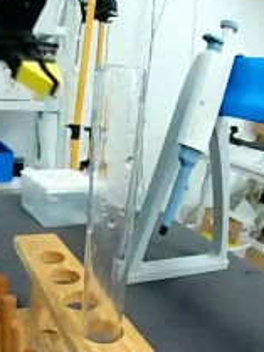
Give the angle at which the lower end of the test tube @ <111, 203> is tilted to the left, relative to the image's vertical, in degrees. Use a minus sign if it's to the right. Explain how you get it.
Ends: lower <99, 342>; upper <120, 65>
Result: 4

